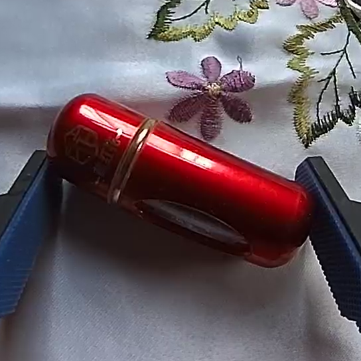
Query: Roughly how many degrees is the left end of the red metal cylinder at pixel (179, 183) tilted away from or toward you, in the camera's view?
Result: 3 deg toward
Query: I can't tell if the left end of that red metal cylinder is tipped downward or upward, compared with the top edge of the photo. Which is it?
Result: up
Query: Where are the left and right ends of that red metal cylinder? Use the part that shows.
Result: (54, 122) and (307, 236)
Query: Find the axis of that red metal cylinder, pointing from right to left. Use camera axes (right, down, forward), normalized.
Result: (-0.91, -0.42, -0.05)
